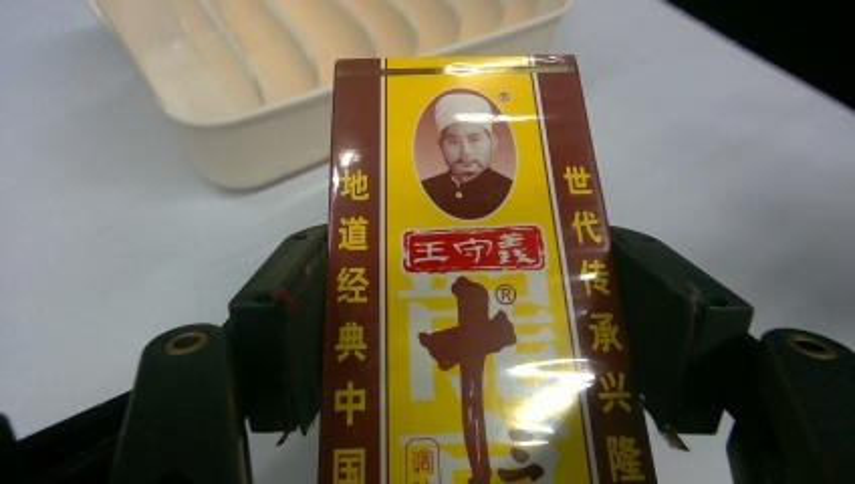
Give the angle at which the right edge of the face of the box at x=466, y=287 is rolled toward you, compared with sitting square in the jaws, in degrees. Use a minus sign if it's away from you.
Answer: -2
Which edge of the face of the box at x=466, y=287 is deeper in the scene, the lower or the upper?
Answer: Upper
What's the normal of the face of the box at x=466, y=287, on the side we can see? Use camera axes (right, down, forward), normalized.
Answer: (0.03, -0.33, -0.94)
